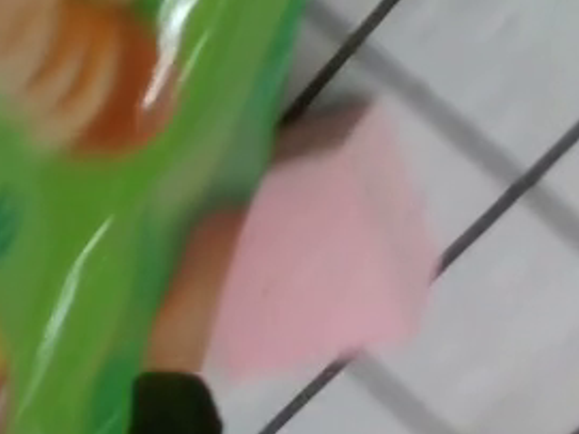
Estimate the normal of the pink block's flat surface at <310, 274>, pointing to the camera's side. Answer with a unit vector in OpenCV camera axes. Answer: x=-0.24, y=0.32, z=-0.92
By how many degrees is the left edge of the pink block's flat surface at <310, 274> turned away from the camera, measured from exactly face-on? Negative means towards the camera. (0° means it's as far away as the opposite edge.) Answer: 14
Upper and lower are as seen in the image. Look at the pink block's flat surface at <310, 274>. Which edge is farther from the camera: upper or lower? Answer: Lower.
